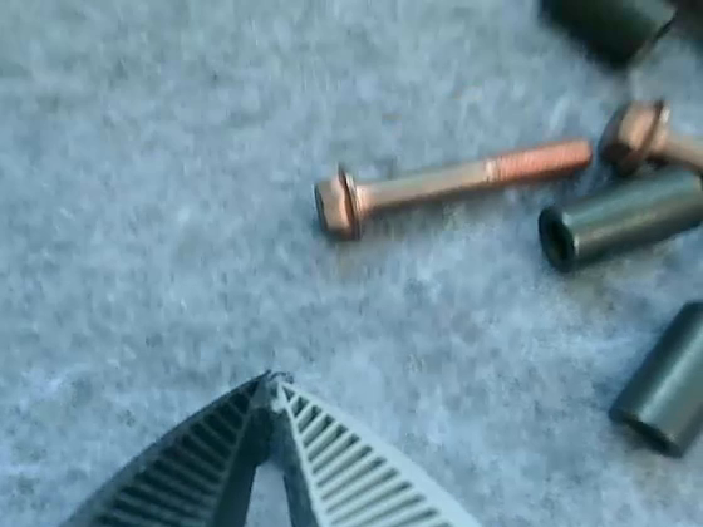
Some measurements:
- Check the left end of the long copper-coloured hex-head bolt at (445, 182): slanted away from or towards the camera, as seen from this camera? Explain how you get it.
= Ends: left (317, 209); right (593, 151)
Axis, right to left (right, down, forward): x=-0.97, y=0.20, z=-0.16
Result: towards the camera
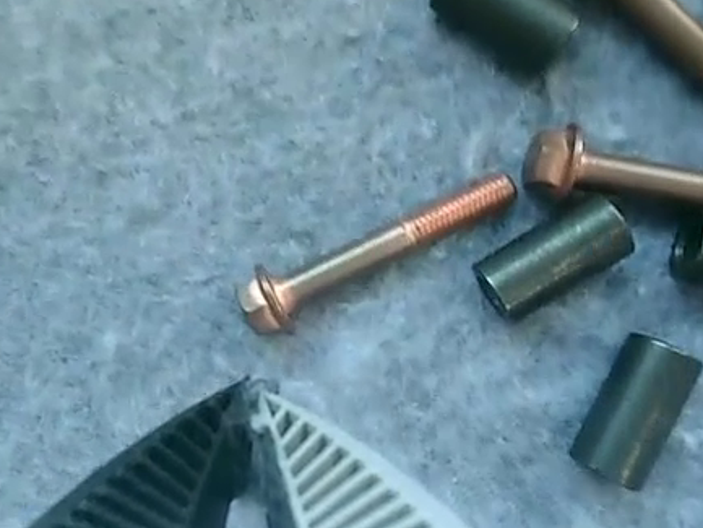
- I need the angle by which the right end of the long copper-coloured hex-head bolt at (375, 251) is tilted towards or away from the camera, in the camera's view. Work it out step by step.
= Ends: right (514, 185); left (243, 313)
Axis, left to right (right, down, forward): x=0.90, y=-0.43, z=0.09
Result: away from the camera by 7 degrees
